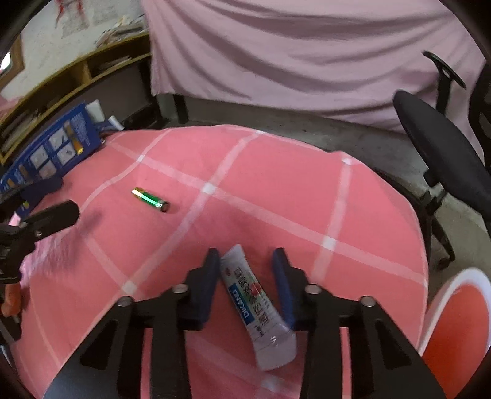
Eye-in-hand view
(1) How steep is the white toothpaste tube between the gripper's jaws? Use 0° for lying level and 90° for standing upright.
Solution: 10°.
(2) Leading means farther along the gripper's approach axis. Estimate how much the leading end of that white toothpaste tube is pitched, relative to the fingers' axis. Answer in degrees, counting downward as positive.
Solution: -25
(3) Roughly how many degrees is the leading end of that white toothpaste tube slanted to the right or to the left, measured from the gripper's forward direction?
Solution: 26° left.
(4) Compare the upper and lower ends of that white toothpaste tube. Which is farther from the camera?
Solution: Upper.
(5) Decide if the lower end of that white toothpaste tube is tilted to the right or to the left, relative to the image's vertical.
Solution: Right.
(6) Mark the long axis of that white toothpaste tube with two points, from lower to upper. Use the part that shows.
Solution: (285, 365) and (225, 249)
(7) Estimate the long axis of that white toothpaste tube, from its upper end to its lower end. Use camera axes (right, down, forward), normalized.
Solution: (0.41, 0.57, -0.71)
